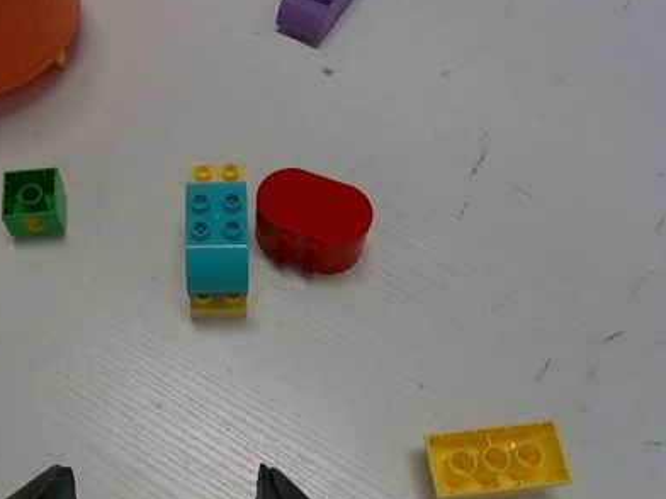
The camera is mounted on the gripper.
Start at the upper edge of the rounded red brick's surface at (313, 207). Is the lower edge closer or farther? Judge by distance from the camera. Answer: Closer.
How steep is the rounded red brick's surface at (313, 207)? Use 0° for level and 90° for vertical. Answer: 1 degree.
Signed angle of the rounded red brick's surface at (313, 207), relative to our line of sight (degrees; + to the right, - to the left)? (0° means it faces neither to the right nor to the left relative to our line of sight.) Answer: 7
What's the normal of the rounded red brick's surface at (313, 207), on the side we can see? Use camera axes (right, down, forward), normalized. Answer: (0.12, -0.51, -0.85)
